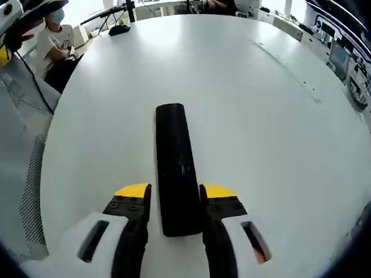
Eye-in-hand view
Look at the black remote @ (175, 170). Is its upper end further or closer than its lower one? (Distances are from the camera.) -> Further
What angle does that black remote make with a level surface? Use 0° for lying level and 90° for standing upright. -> 1 degree
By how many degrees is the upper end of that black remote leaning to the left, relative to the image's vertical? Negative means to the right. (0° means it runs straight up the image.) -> 5
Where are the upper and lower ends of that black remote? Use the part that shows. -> (169, 104) and (181, 236)
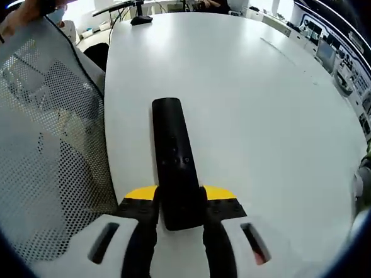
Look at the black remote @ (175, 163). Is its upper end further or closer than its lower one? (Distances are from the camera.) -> Further
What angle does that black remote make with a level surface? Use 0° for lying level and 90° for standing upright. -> 4 degrees
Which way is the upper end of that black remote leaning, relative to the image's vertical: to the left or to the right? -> Left
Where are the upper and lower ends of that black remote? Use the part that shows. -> (165, 97) and (187, 228)
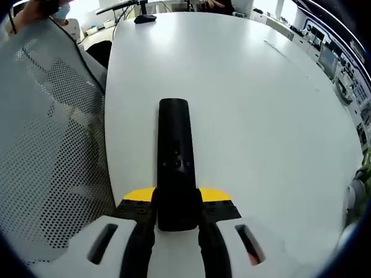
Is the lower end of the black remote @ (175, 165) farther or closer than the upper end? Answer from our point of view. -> Closer
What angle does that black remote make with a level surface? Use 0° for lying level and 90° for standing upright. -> 2 degrees
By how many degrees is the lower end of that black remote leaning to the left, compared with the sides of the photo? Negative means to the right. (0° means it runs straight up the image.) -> -3
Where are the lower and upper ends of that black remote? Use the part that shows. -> (178, 231) and (172, 98)
